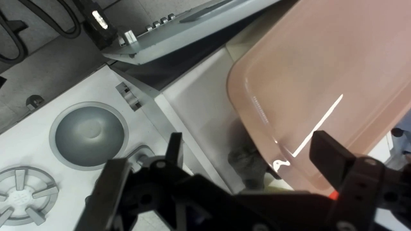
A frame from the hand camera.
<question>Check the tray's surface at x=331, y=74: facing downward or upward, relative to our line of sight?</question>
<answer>Downward</answer>
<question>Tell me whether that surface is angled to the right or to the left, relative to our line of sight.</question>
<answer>To the right</answer>
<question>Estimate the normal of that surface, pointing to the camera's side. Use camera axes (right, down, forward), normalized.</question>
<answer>x=0.42, y=0.26, z=-0.87</answer>
